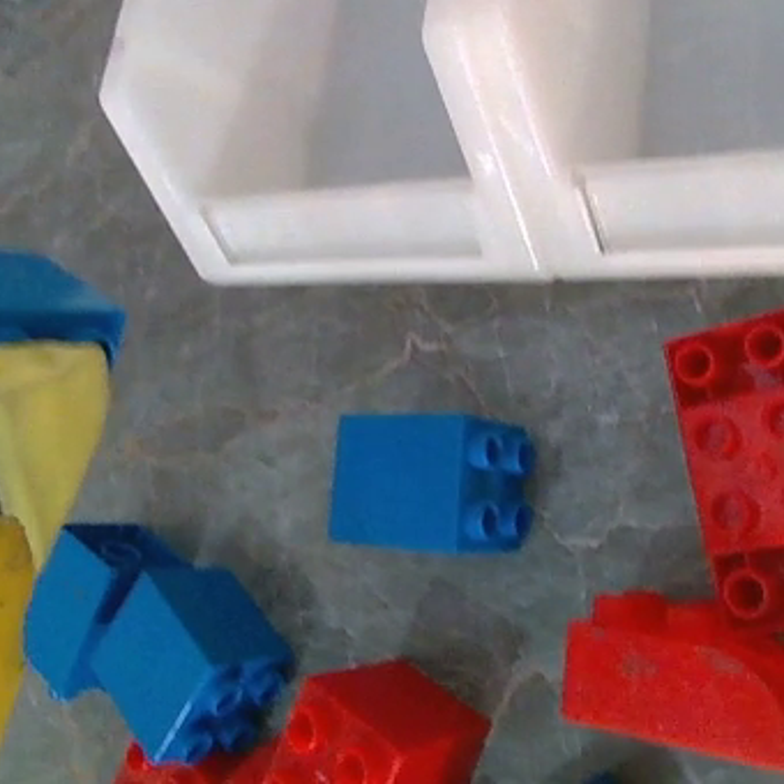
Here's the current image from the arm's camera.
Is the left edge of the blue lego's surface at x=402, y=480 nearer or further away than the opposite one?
further away
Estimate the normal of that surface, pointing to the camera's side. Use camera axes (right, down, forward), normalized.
(-0.59, -0.15, -0.79)
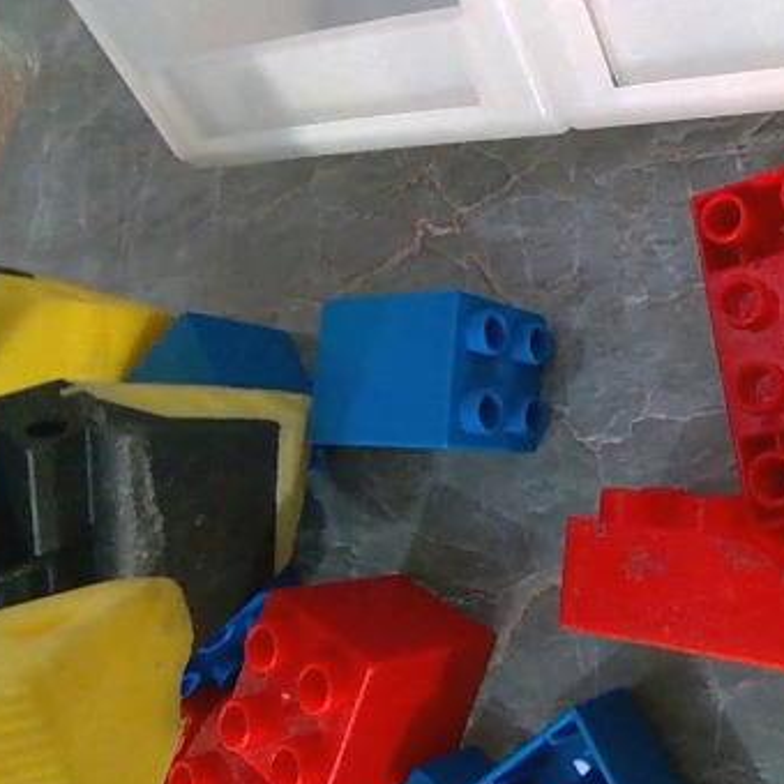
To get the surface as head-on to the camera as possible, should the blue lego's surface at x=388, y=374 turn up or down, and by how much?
turn it 11° down
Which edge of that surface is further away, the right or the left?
left
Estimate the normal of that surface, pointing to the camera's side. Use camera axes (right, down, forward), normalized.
(-0.68, -0.12, -0.72)
